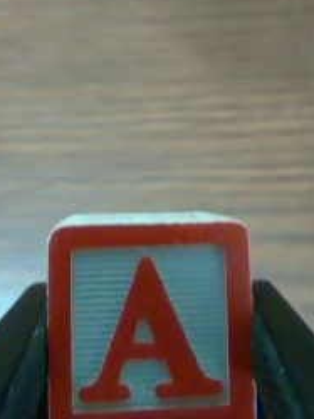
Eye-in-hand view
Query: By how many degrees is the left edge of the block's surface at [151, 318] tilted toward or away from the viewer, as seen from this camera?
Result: toward by 7 degrees
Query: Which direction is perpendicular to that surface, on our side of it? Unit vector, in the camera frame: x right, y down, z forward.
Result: x=0.13, y=0.02, z=-0.99
